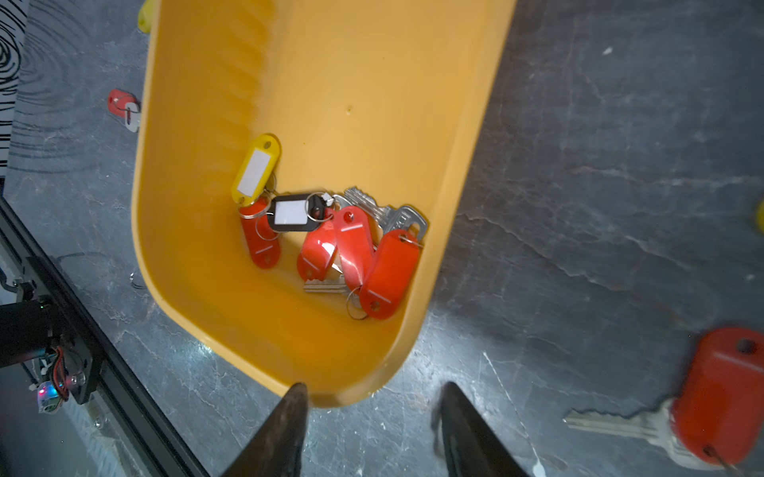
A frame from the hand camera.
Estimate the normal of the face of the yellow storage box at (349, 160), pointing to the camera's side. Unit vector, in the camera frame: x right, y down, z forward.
(-0.35, 0.01, -0.94)

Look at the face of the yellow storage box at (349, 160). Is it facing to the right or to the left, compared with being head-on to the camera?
left

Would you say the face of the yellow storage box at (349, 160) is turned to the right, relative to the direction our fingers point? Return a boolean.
false

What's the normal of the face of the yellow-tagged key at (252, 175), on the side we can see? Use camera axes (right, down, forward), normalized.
(-0.22, -0.11, -0.97)

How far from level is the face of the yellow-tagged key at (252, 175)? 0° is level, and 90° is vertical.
12°

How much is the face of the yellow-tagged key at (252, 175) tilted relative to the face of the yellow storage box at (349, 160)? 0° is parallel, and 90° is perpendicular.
10°

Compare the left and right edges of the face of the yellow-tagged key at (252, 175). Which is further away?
left

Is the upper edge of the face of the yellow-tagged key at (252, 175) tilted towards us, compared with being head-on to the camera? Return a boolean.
false

